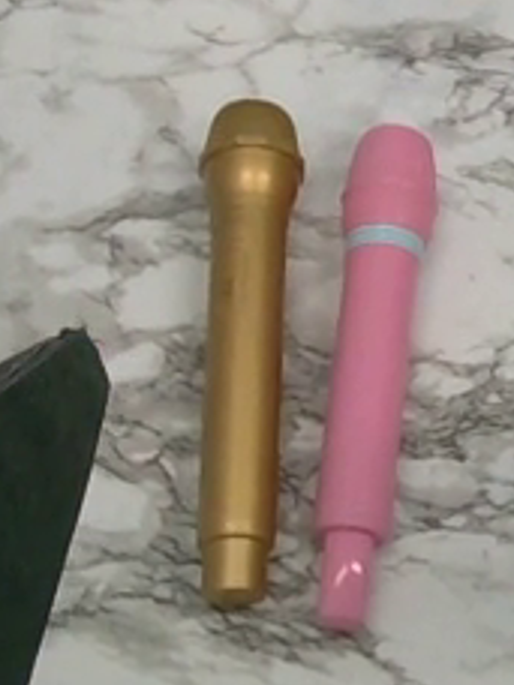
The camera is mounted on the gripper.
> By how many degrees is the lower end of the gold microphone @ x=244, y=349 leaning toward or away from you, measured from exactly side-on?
Toward me by 26 degrees.
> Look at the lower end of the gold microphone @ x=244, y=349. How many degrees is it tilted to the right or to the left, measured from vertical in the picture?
To the left by 3 degrees.
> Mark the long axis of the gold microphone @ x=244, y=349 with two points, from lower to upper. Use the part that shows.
x=232, y=608 and x=256, y=100
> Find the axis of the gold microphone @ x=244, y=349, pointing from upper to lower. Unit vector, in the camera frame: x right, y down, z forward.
x=-0.03, y=0.91, z=-0.42
